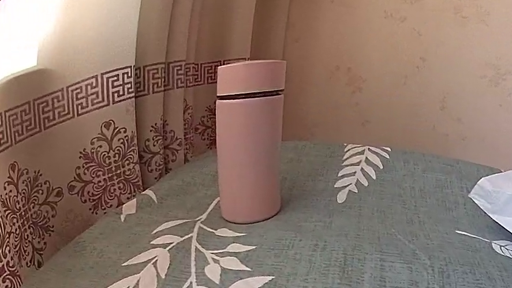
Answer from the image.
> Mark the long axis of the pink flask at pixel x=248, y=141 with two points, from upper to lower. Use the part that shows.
x=253, y=60 and x=250, y=223
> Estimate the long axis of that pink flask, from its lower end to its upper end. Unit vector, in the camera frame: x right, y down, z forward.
[-0.03, -0.97, -0.23]
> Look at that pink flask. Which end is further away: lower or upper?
Lower.
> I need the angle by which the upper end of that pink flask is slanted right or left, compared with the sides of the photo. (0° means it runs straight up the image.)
Right by 1°.
